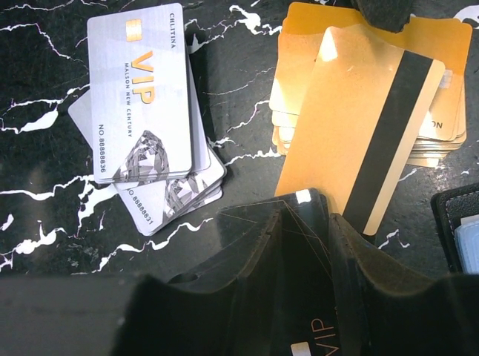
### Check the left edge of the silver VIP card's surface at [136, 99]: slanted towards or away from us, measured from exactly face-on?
away

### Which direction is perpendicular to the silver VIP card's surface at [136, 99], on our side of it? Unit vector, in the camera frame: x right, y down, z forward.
(-0.35, -0.04, -0.94)

